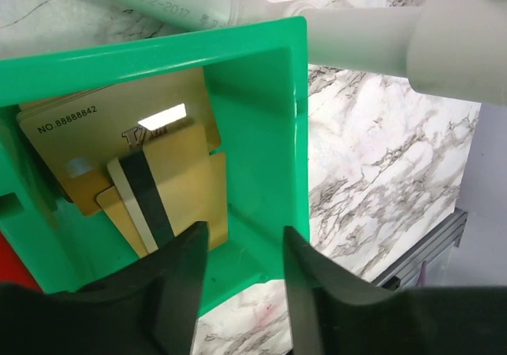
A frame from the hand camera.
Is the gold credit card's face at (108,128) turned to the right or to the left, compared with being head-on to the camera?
right
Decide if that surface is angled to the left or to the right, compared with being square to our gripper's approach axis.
right
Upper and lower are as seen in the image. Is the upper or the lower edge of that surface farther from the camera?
lower
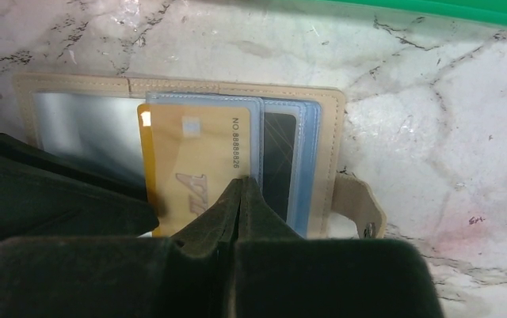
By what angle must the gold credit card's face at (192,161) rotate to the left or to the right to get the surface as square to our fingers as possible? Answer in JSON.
{"turn": "right", "degrees": 7}
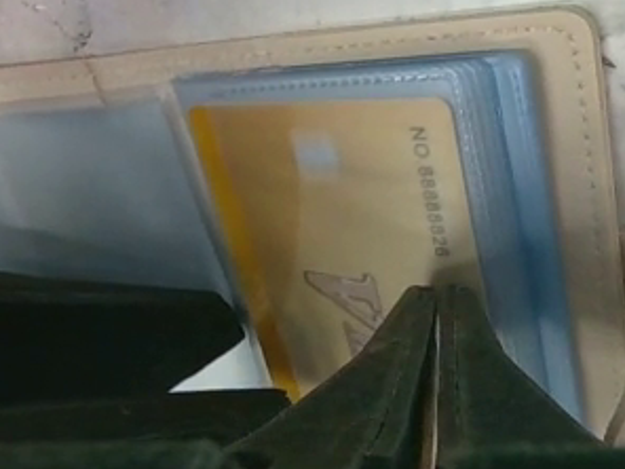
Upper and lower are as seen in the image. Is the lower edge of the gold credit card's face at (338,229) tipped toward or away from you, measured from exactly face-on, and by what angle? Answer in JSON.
{"direction": "away", "degrees": 29}
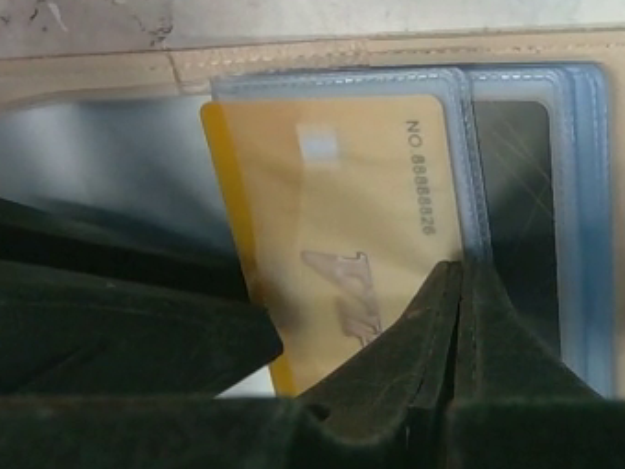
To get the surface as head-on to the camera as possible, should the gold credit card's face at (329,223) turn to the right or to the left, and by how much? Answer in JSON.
{"turn": "right", "degrees": 28}
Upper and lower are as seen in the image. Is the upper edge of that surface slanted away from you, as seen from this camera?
no
